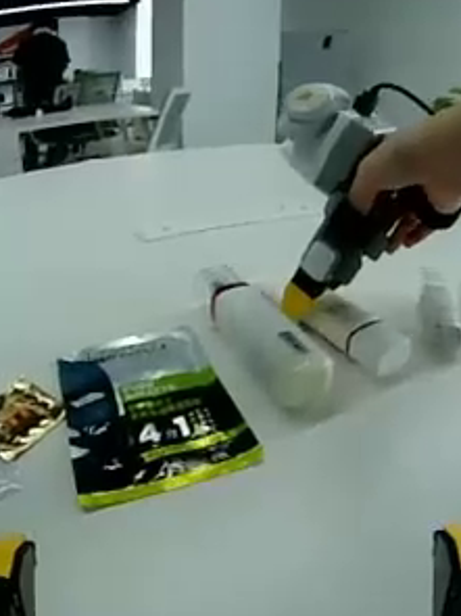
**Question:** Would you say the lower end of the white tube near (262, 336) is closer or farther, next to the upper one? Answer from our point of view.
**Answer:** Closer

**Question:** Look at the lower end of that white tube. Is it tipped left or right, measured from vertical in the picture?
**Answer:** Right

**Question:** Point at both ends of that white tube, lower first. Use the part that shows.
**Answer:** (318, 404) and (205, 268)

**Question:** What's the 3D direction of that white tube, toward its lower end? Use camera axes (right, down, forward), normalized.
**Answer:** [0.42, 0.51, -0.75]

